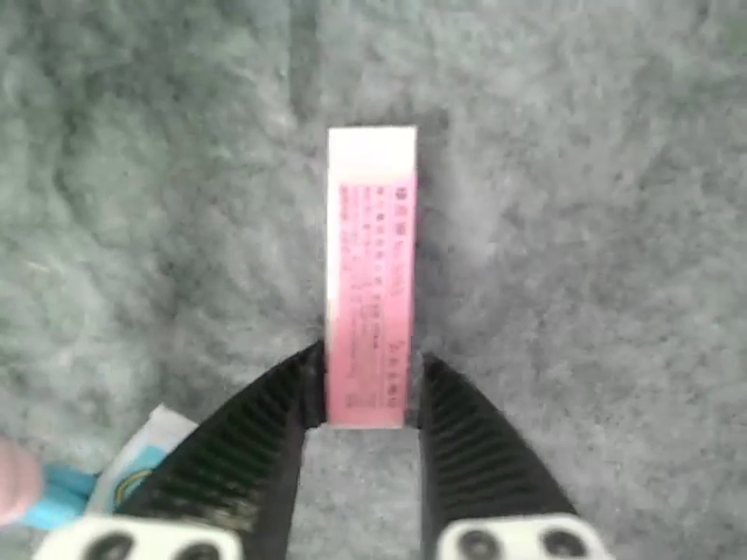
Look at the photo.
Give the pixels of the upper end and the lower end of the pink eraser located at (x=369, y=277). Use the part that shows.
(x=370, y=126) and (x=368, y=427)
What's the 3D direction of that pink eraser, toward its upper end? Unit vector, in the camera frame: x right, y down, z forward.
(0.01, -0.95, -0.30)
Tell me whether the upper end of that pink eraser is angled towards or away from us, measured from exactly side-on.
Towards us.
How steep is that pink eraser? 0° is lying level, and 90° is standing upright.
0°.
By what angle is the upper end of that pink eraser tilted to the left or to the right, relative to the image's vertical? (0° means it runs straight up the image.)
0°.
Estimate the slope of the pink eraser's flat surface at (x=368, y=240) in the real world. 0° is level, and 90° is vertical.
4°.
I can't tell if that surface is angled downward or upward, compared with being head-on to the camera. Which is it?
Downward.
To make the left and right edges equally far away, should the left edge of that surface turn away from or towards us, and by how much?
Turn it towards us by 5°.
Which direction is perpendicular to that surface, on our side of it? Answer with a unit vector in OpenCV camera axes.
(-0.07, 0.31, -0.95)
